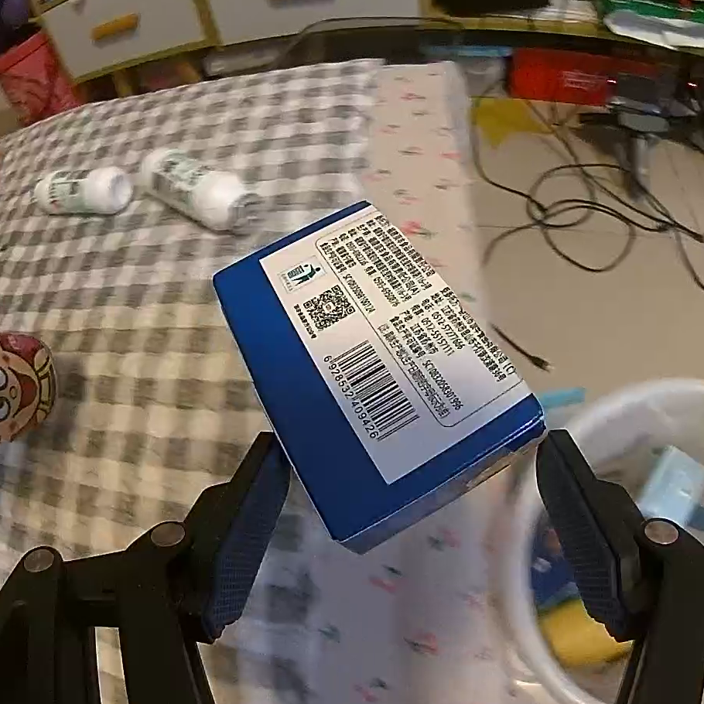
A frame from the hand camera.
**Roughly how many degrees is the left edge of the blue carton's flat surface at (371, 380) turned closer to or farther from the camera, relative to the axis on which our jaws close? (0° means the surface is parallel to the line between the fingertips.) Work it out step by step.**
Normal (right, down, forward): [-0.20, -0.48, -0.86]
Line between the fingertips: [0.99, 0.01, -0.13]
Result: Farther by 5°.

